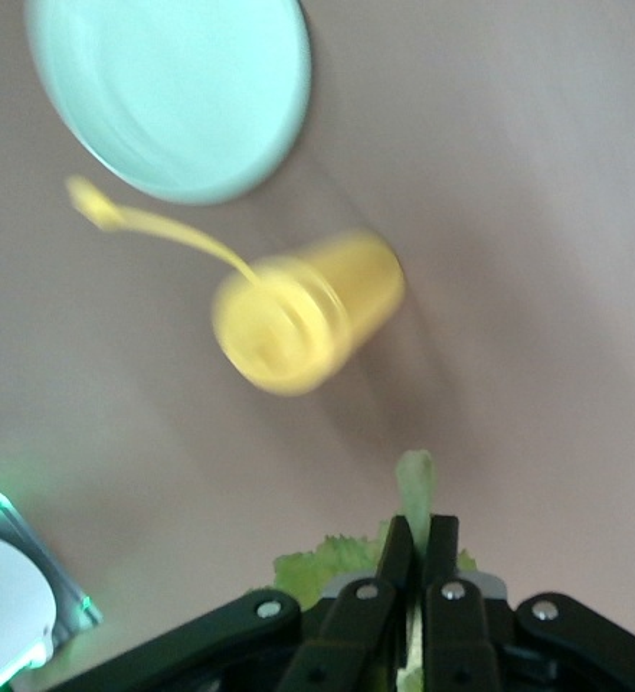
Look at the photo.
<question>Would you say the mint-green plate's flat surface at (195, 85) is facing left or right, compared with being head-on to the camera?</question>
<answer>Left</answer>
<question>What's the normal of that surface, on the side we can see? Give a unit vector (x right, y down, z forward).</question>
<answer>x=-0.38, y=0.27, z=-0.88</answer>
